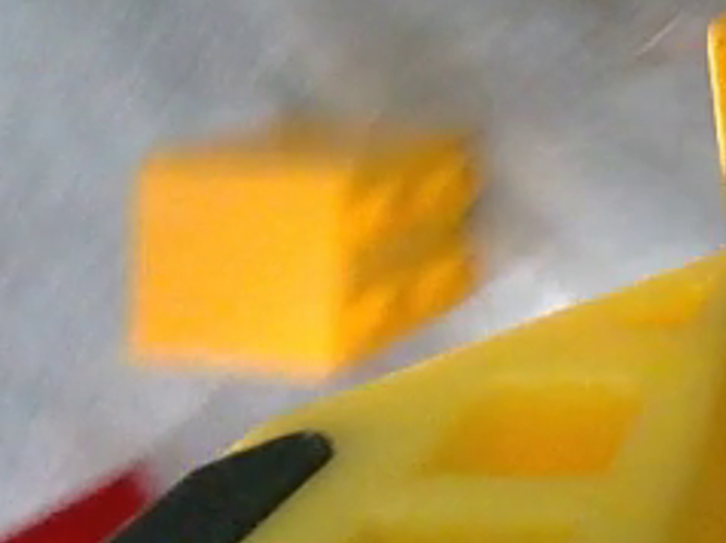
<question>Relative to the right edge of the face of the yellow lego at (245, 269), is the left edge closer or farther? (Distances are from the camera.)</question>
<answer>farther</answer>
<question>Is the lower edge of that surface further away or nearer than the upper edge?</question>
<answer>further away</answer>
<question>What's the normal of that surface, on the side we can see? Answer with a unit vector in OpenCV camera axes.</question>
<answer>[-0.58, 0.23, -0.78]</answer>
